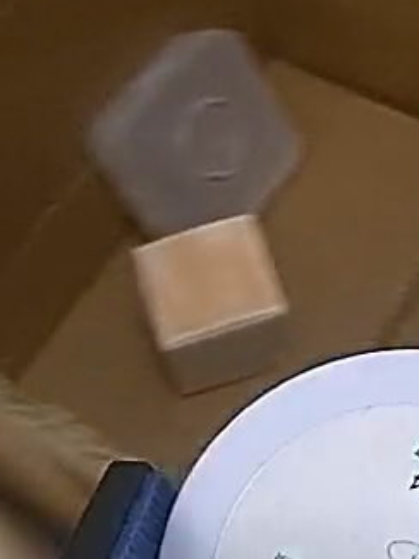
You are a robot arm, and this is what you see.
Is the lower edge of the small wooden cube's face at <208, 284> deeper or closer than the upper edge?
Closer.

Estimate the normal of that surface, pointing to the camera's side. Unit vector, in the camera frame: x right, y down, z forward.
x=-0.13, y=-0.48, z=-0.87

